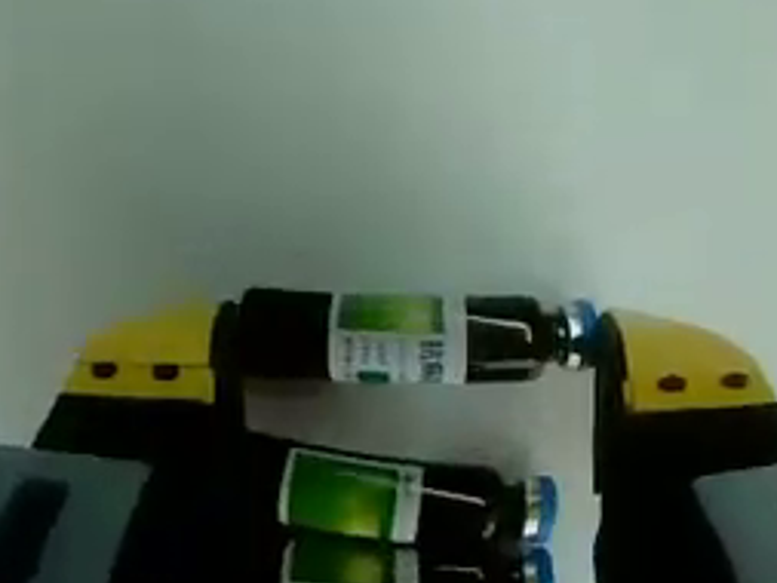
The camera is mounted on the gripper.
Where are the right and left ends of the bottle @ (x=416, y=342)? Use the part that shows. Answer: (x=595, y=334) and (x=238, y=333)
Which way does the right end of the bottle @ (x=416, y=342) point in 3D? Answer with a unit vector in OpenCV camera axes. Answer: x=1.00, y=0.01, z=-0.06
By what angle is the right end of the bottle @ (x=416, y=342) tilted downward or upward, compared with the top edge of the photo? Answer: 0°
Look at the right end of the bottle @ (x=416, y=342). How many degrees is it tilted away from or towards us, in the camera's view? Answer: 1° towards us
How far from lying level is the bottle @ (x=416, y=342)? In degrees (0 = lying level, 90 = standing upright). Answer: 2°
